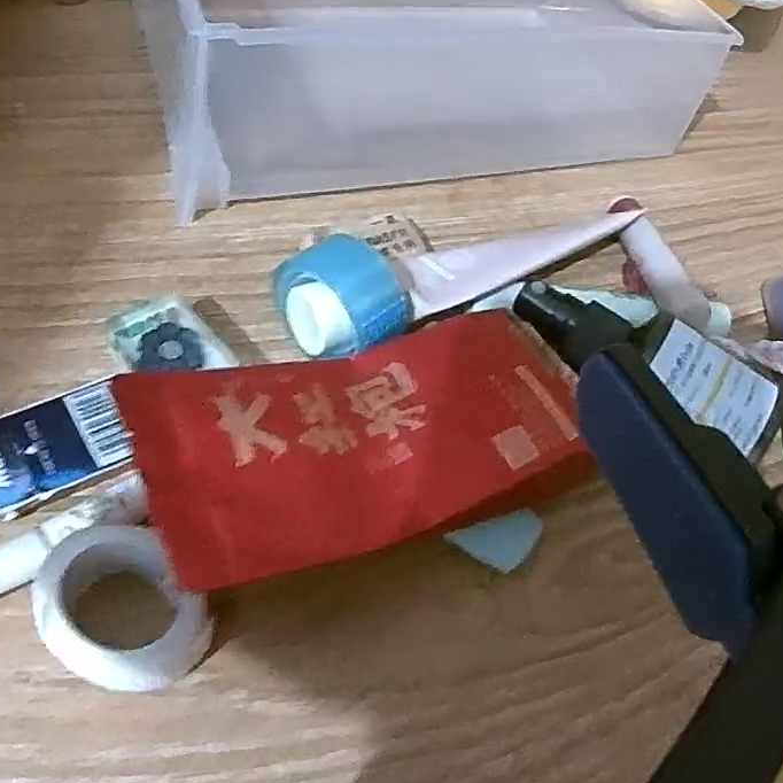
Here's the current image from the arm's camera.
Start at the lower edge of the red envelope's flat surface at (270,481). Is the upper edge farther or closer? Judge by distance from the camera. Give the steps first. Normal (right, down, forward): [0.44, -0.62, -0.65]
Result: farther
